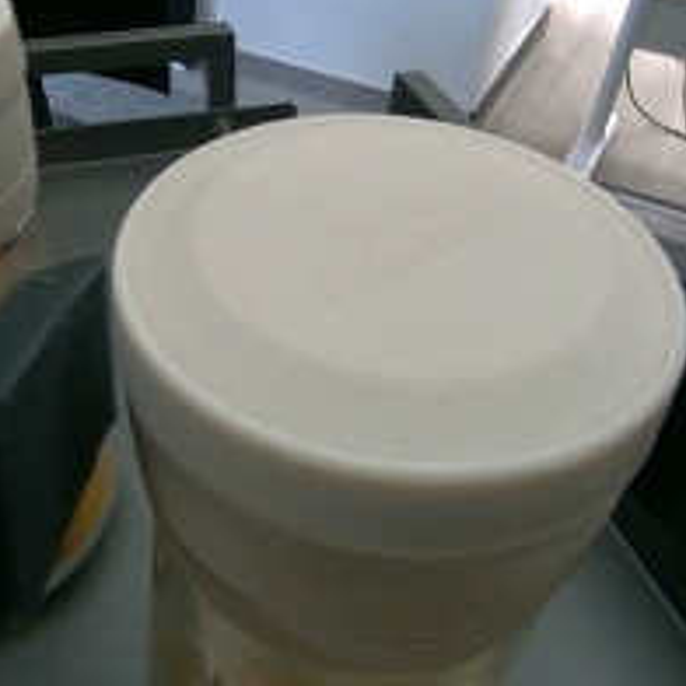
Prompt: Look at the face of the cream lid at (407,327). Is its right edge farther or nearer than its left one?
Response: Farther

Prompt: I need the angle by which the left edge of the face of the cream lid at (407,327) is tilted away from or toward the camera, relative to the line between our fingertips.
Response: Toward the camera by 3°

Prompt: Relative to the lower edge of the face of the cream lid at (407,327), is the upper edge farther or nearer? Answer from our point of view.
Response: Farther

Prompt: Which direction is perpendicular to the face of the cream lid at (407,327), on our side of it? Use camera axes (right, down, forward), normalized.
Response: [0.12, -0.65, -0.75]

